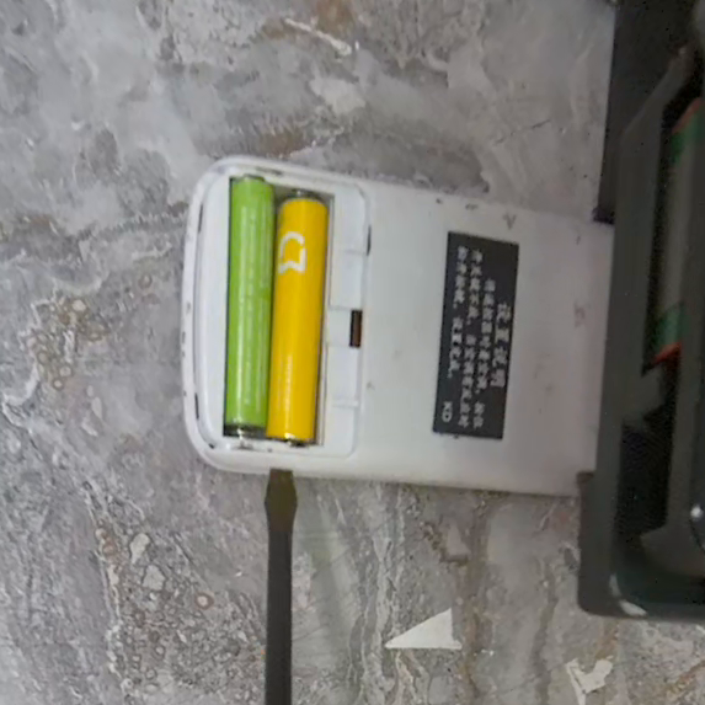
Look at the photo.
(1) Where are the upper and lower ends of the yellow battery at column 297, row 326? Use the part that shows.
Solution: column 307, row 195 and column 288, row 444
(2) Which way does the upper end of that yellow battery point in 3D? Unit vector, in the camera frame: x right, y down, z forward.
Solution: [0.08, -0.97, 0.23]
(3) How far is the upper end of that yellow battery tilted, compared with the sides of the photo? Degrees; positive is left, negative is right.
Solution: -4
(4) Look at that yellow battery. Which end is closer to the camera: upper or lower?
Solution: the lower end
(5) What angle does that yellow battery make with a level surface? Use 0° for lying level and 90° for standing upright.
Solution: 0°
